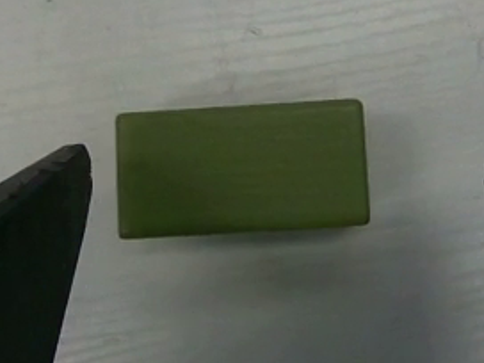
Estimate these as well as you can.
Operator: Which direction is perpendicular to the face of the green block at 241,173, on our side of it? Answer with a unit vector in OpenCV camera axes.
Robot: [-0.11, 0.00, -0.99]
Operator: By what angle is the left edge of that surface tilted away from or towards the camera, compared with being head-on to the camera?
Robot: 6° away from the camera.
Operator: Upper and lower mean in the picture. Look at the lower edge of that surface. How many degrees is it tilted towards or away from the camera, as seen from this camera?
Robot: 1° towards the camera.
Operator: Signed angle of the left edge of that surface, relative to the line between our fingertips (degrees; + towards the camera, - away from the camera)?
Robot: -2
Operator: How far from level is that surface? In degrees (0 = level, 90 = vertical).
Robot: 2°.
